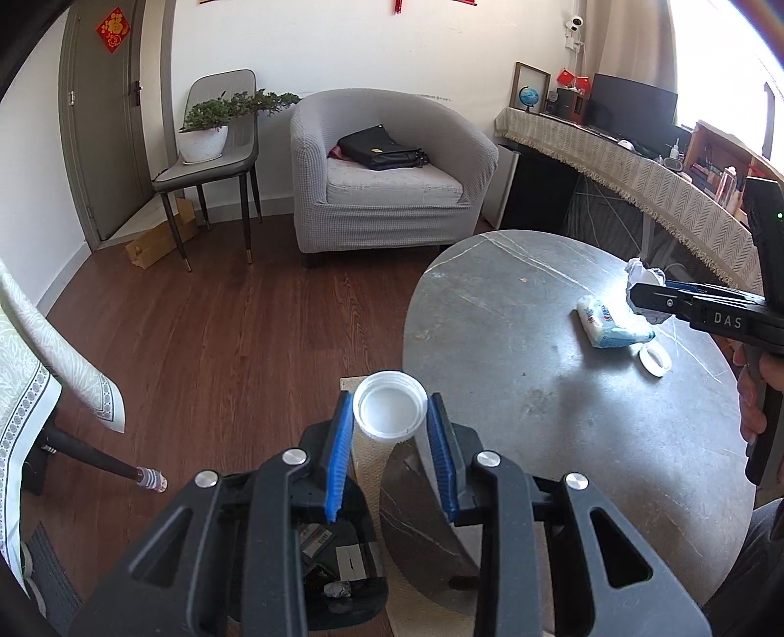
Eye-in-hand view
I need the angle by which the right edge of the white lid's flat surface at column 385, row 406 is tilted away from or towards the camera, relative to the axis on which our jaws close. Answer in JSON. {"direction": "none", "degrees": 0}
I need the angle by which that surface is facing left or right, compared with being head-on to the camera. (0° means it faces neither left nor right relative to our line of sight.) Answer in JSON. {"direction": "none", "degrees": 0}
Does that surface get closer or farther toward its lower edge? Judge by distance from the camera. closer
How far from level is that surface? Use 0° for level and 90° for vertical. 11°
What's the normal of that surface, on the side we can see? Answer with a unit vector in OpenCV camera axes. (0.03, -0.59, -0.80)
